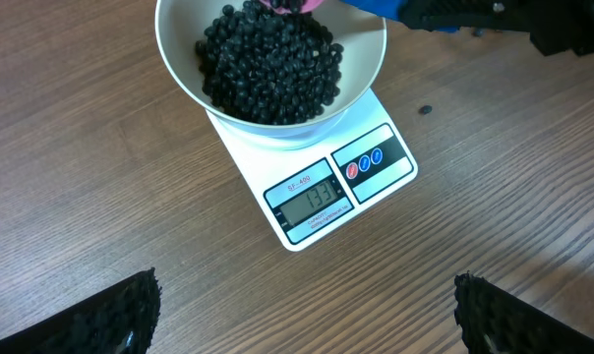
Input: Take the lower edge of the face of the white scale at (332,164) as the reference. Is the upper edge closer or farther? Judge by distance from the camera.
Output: Farther
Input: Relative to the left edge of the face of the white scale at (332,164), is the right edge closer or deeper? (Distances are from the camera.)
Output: Deeper
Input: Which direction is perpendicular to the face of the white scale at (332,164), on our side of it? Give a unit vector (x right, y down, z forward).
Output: (0.13, -0.11, -0.99)
